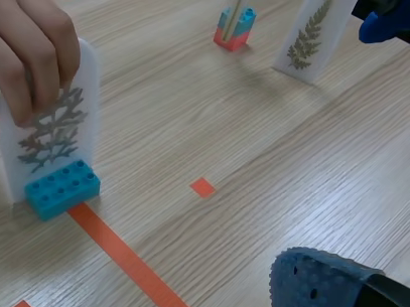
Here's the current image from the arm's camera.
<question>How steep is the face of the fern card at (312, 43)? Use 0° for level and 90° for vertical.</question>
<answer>88°</answer>
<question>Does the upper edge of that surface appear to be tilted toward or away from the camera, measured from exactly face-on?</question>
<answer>toward</answer>
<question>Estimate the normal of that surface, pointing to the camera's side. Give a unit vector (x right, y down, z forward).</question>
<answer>x=-0.36, y=0.56, z=-0.75</answer>
